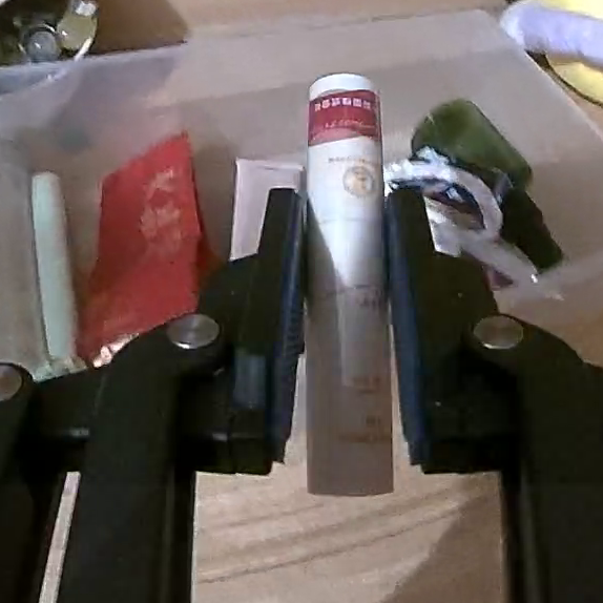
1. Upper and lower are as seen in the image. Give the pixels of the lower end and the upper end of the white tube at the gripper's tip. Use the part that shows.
(352, 497) and (344, 73)
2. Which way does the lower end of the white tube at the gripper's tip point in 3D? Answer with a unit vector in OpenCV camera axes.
(0.00, 1.00, -0.07)
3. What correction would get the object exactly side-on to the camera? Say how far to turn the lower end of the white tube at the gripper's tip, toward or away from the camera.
turn it 6° away from the camera
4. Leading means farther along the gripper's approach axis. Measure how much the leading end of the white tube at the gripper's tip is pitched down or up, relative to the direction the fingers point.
48° up
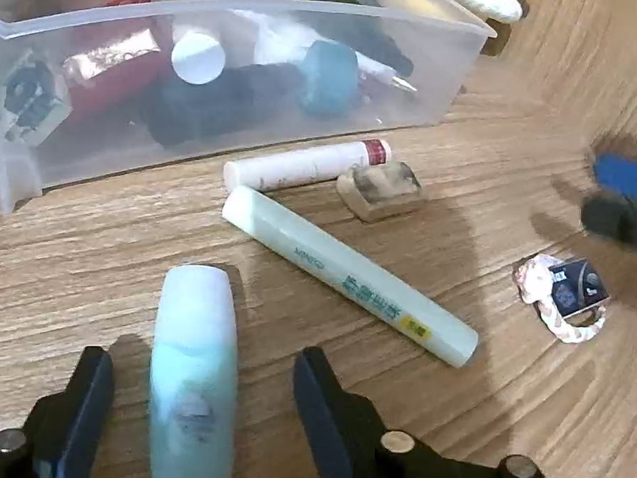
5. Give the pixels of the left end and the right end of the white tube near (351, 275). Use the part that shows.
(228, 197) and (471, 355)
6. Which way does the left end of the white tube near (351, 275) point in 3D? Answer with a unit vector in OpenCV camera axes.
(-0.85, -0.52, 0.08)
